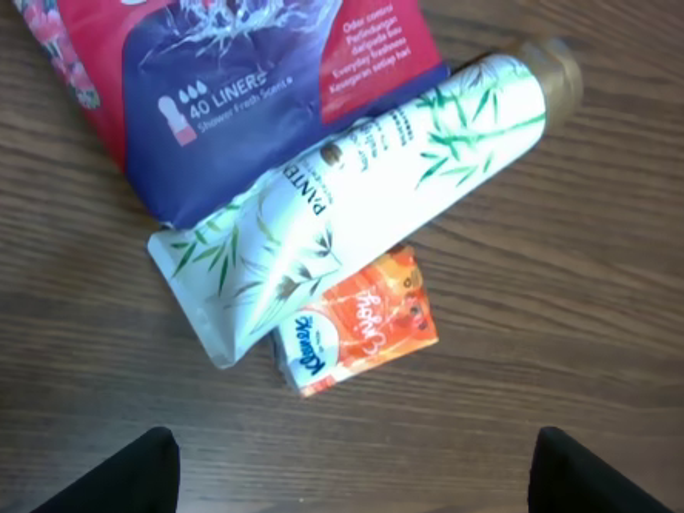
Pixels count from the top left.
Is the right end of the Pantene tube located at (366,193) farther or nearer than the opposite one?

farther

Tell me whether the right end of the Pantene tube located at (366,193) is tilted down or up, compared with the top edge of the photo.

up

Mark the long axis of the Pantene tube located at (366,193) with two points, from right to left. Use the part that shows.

(574,61) and (179,312)

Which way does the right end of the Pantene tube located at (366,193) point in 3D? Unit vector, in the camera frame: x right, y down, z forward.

(0.81, -0.54, 0.23)

